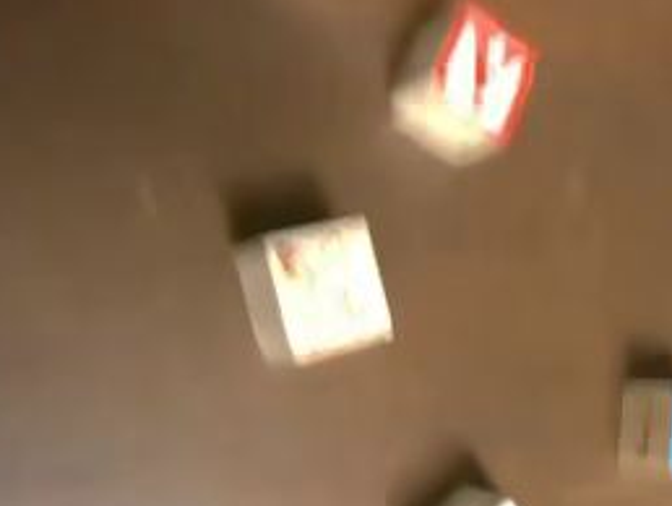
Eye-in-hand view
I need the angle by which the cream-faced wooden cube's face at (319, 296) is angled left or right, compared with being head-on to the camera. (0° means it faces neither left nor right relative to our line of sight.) right by 20 degrees
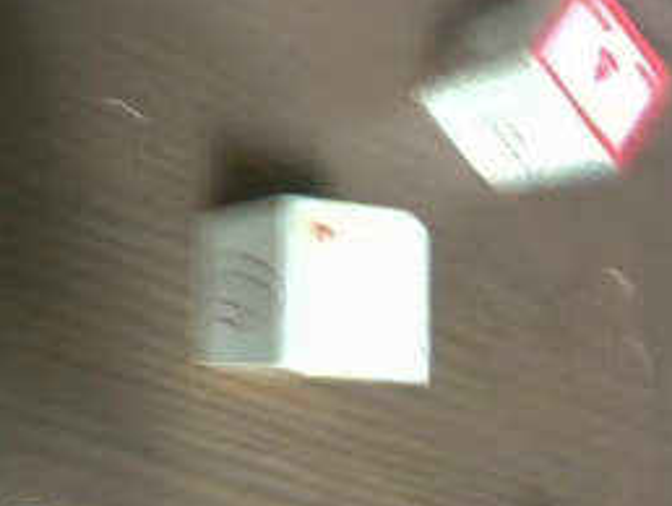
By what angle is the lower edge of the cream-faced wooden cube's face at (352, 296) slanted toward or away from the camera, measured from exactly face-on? toward by 5 degrees
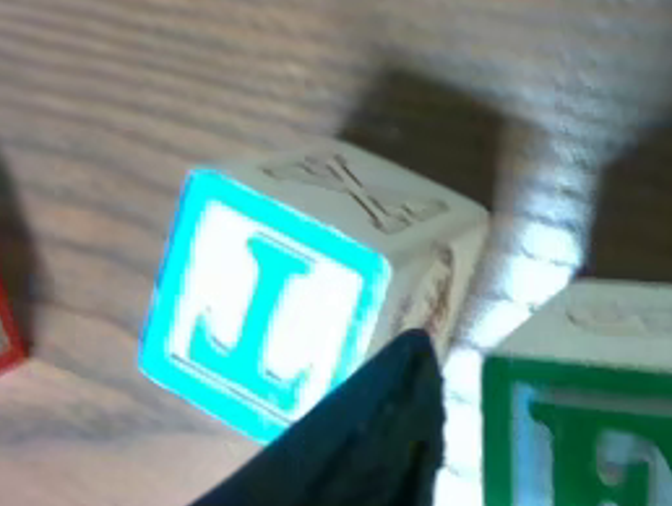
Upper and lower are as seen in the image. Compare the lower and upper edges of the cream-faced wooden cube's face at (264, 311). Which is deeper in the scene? lower
